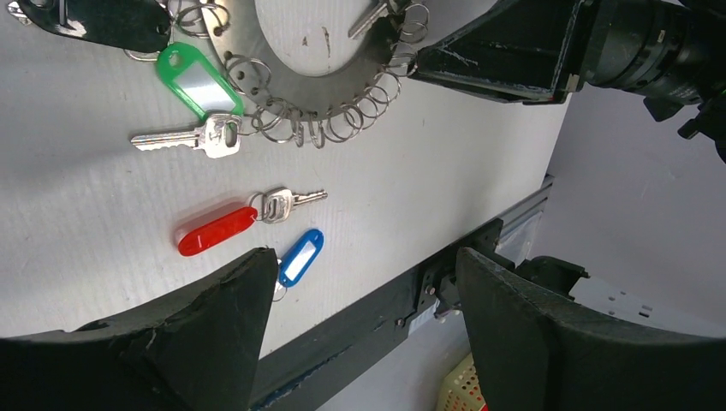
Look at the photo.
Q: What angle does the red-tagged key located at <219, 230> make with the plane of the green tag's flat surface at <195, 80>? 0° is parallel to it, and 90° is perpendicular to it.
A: 0 degrees
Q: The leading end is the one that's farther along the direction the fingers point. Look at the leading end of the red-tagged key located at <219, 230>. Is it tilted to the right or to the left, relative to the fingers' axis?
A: right
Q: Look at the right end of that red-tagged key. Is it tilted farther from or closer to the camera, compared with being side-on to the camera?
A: farther
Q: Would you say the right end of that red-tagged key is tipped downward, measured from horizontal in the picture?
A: no
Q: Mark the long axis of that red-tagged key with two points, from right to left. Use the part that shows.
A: <257, 212> and <178, 251>
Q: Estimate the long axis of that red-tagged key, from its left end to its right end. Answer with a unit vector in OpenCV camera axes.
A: (0.72, -0.42, 0.55)
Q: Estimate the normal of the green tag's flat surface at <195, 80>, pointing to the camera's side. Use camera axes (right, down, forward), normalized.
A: (0.69, 0.43, -0.58)
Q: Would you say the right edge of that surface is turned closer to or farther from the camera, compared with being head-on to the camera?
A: farther
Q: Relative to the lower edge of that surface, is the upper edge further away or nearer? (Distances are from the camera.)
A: nearer
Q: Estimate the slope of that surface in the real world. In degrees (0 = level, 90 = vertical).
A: 2 degrees
